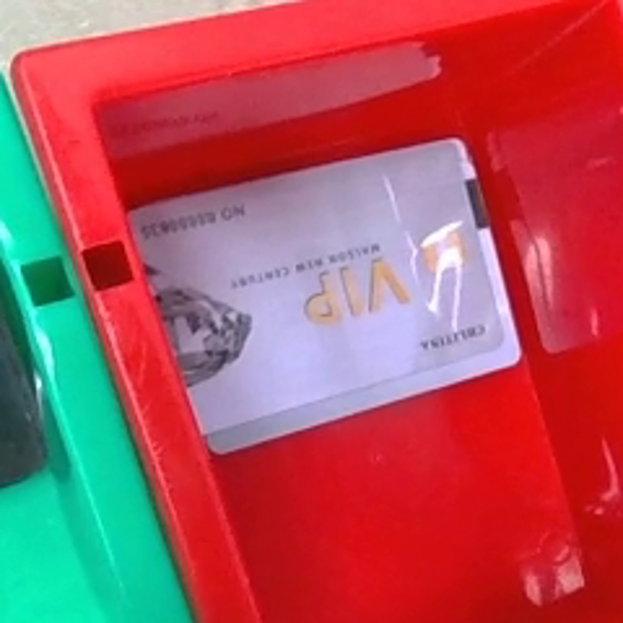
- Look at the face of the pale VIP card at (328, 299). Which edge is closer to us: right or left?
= Left
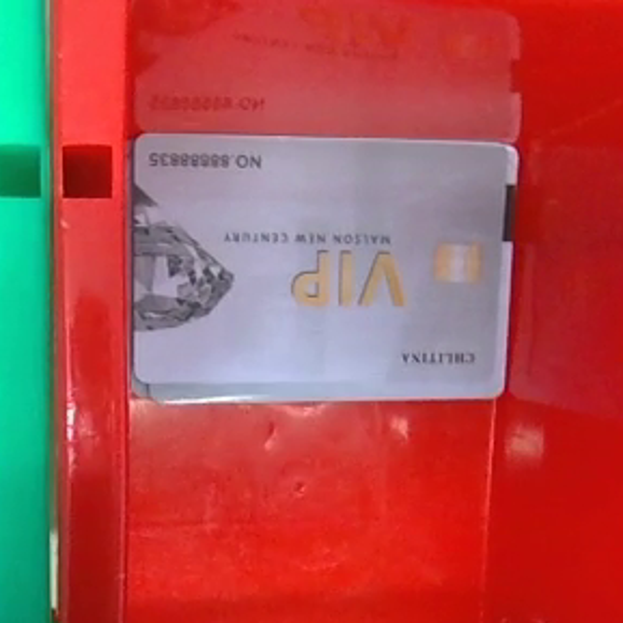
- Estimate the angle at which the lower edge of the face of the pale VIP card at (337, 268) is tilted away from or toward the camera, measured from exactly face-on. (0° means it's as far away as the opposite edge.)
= Toward by 6 degrees
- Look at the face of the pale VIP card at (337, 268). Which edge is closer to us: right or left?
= Left
